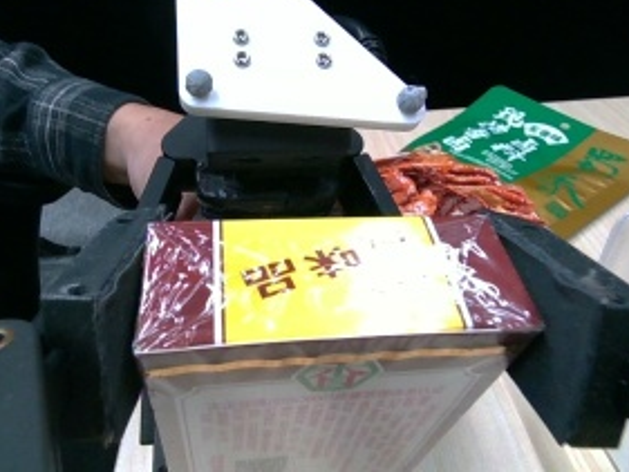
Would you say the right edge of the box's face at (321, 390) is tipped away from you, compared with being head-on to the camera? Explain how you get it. Normal (right, down, forward): [0.17, 0.73, -0.66]
Result: Yes.
